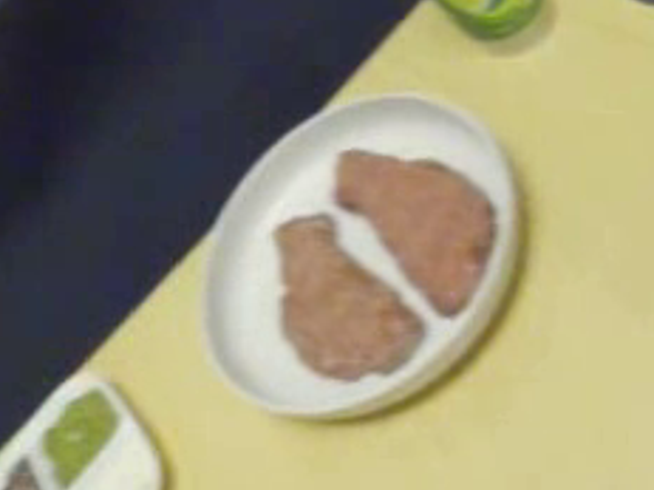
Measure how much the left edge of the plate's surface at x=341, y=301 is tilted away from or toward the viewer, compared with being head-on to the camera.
away by 39 degrees

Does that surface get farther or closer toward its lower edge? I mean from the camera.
closer

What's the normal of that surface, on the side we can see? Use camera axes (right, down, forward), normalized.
x=-0.60, y=-0.43, z=-0.68

